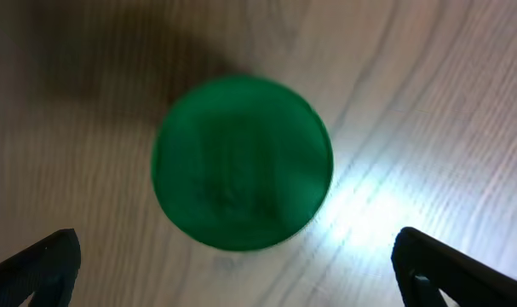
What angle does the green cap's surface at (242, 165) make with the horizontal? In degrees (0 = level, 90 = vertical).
4°
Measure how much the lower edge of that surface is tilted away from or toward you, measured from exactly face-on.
away by 13°
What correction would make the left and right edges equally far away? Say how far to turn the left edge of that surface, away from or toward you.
turn it away from me by 3°
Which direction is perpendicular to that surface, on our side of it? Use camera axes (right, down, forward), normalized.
[0.11, 0.18, -0.98]
